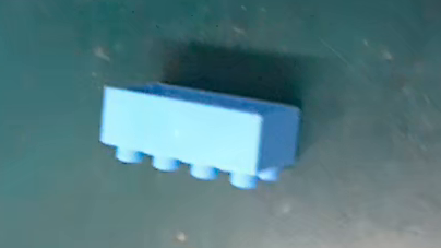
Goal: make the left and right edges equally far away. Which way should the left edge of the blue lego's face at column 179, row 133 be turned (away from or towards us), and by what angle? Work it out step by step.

Normal (right, down, forward): x=-0.50, y=0.03, z=-0.86
Result: turn it towards us by 33 deg

